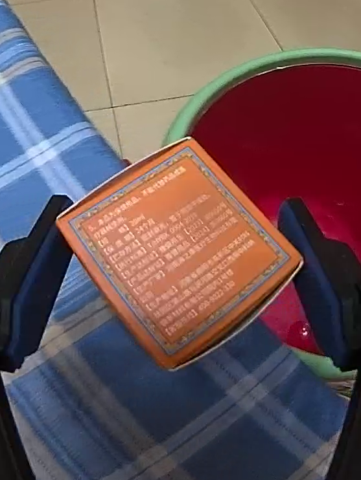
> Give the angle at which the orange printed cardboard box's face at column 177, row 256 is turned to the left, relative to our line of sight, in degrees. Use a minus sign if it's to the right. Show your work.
Normal (right, down, forward): (0.10, -0.32, -0.94)
Result: -5
